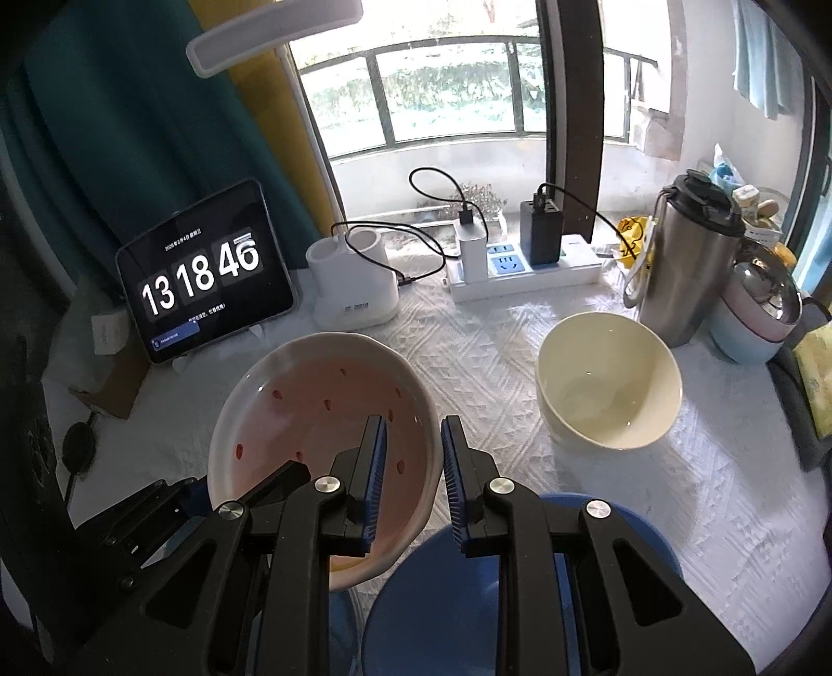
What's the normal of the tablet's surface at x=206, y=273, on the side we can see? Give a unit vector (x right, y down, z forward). x=0.21, y=0.27, z=-0.94
